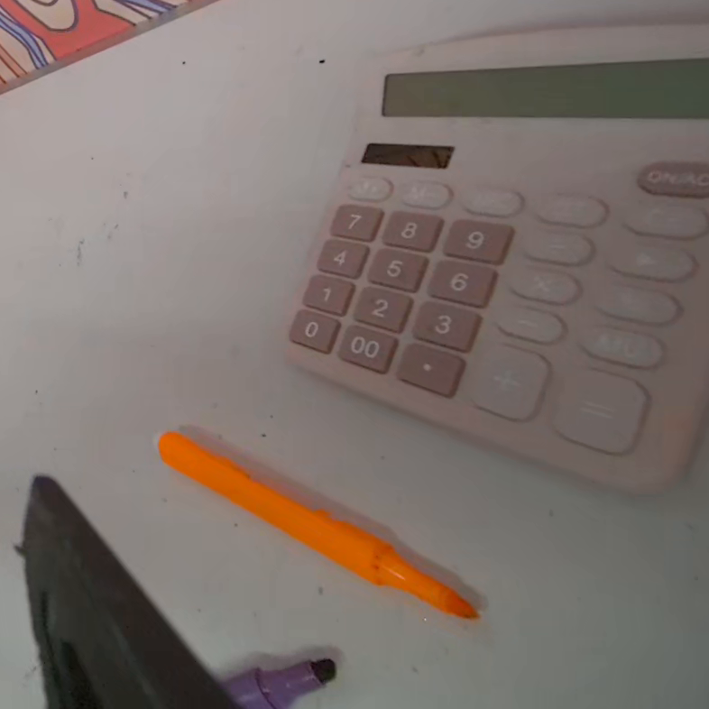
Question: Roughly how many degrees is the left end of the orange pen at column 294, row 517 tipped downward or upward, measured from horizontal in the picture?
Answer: 29° up.

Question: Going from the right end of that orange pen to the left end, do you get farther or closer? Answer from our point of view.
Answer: Farther.

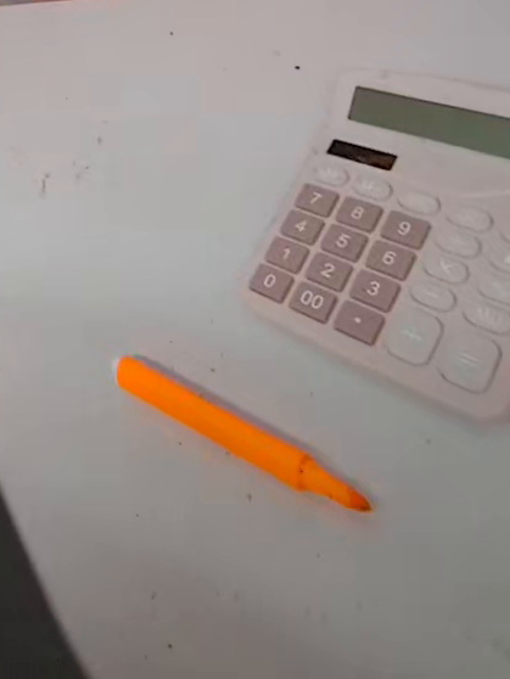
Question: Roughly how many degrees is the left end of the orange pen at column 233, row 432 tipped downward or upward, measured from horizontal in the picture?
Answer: 30° up.

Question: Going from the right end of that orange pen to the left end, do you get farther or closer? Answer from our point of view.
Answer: Farther.

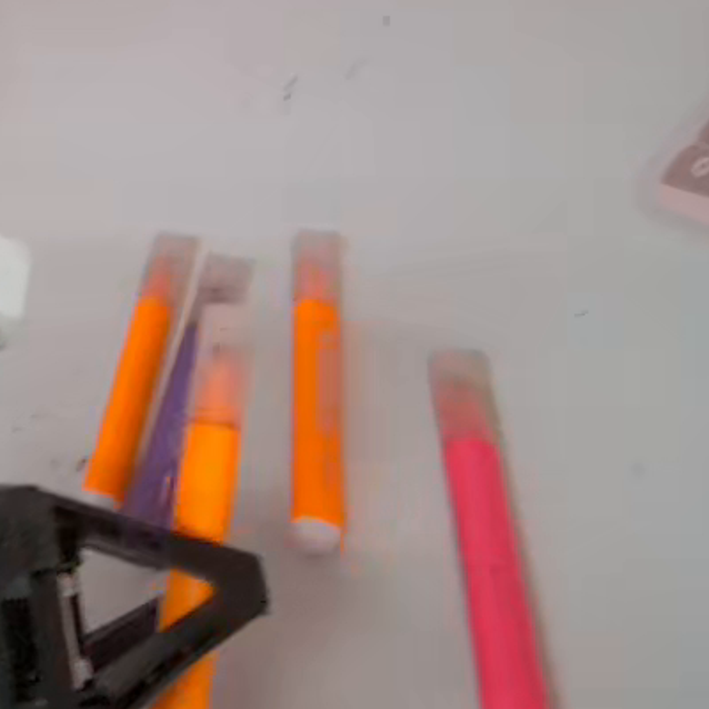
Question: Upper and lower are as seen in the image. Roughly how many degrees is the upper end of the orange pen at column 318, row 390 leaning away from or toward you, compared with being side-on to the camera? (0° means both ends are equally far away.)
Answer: 41° away.

